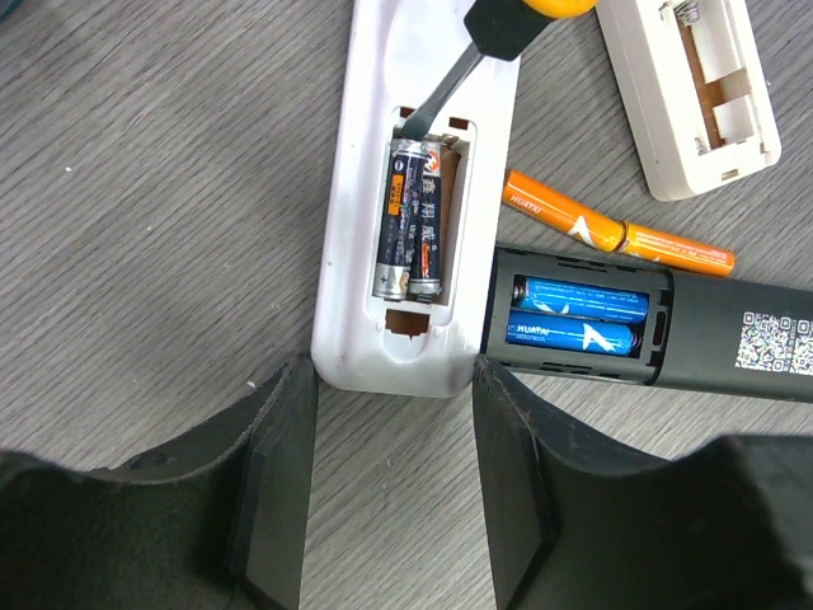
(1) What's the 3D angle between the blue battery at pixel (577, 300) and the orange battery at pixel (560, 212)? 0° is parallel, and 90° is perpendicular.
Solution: 15 degrees.
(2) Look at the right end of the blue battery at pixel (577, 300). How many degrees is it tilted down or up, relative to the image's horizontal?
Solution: 8 degrees down.
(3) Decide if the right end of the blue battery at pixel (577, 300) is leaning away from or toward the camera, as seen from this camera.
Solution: Away from the camera.
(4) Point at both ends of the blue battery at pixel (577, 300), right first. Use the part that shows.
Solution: (647, 310) and (513, 291)
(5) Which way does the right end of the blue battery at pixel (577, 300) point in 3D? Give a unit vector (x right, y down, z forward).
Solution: (0.98, 0.12, 0.17)
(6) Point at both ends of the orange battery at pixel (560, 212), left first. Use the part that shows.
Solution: (502, 184) and (621, 242)
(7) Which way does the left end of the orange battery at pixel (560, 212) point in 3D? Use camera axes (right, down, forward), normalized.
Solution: (-0.91, -0.38, -0.17)
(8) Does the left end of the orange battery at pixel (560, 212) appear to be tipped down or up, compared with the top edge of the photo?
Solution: Up.
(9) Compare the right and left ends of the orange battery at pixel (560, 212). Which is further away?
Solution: The right end.
